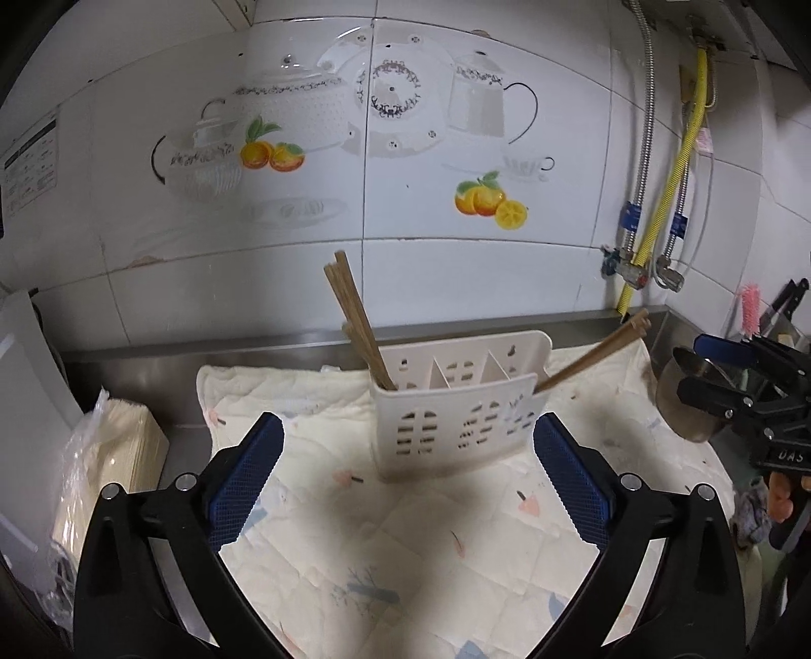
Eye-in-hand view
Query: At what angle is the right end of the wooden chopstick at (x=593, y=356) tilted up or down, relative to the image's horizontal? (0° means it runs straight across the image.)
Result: Up by 33°.
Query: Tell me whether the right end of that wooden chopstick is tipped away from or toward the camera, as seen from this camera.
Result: Toward the camera.
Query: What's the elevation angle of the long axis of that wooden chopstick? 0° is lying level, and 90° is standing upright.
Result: 60°.
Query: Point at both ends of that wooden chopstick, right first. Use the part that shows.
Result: (x=650, y=316) and (x=533, y=393)
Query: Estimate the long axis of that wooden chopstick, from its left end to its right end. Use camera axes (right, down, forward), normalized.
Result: x=0.40, y=-0.52, z=-0.75
